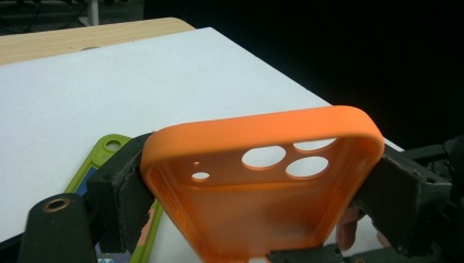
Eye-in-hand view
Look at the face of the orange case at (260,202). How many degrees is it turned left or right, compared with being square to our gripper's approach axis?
Right by 2 deg.
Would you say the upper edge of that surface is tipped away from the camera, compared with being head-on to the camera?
No.
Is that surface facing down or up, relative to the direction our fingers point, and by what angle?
Down by 26 deg.
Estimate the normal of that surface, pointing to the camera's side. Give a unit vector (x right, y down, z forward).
[0.03, 0.68, -0.73]
